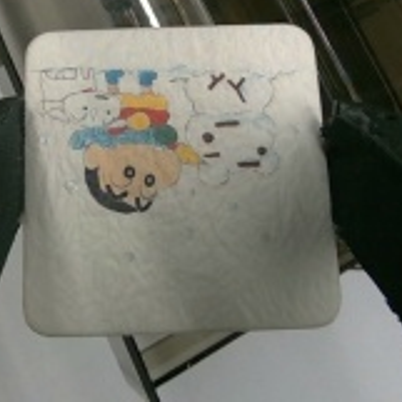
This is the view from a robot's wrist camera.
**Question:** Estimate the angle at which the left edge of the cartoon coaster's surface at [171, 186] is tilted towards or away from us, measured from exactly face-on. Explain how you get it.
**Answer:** Normal (right, down, forward): [0.12, 0.01, -0.99]
Result: 4° towards

